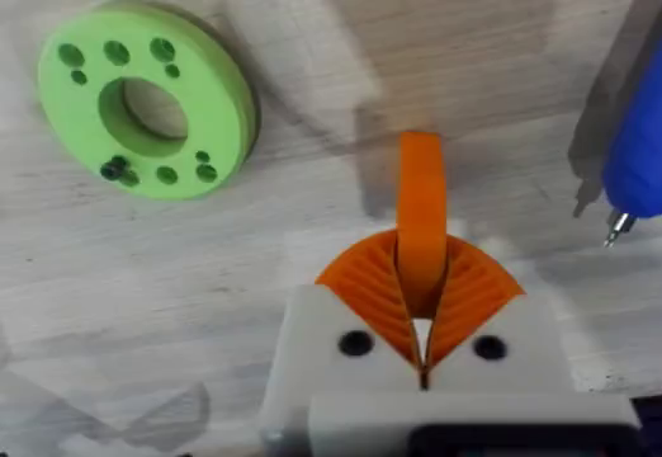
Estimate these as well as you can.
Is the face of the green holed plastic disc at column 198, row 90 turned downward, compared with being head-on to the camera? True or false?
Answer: True.
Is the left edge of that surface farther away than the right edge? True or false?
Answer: True.
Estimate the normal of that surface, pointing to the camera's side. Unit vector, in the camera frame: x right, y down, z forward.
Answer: (-0.13, 0.58, -0.81)
